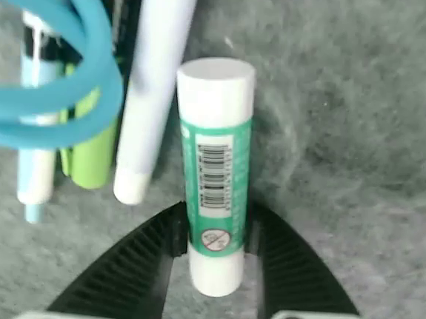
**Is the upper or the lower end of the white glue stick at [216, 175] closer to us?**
Upper

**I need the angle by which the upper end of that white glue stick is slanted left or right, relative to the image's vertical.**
0°

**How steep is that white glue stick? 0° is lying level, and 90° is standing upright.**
1°

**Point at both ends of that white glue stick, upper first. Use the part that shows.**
[216, 58] and [216, 296]

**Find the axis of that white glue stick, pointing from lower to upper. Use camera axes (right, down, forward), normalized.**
[0.00, -0.86, -0.52]

